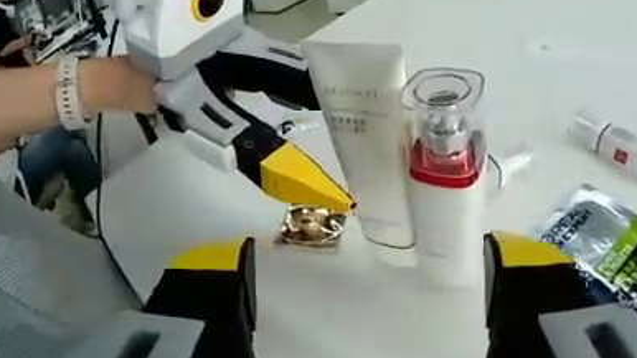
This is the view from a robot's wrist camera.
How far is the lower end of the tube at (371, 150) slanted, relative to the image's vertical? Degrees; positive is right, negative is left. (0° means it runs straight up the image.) 11
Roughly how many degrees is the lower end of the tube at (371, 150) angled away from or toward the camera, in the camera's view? 41 degrees away.
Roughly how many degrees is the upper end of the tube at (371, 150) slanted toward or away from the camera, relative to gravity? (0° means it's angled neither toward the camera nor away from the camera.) 4 degrees away.
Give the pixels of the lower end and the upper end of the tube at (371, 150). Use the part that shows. (395, 269) and (348, 31)
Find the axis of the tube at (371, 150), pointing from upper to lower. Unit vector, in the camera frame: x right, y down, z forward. [0.24, 0.75, 0.61]
